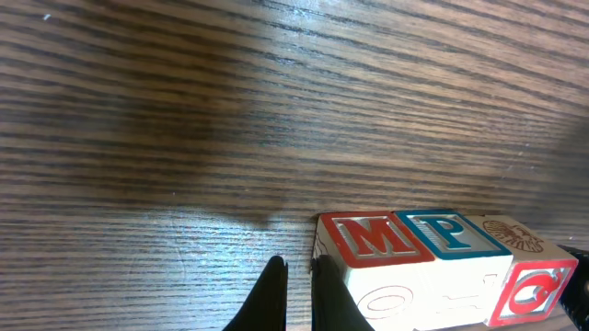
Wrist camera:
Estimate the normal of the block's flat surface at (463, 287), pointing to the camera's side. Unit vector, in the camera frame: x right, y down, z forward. (0.22, 0.34, -0.91)
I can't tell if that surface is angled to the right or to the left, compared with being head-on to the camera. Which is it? Right.
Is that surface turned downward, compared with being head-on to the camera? Yes.
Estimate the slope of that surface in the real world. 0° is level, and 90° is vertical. 2°.
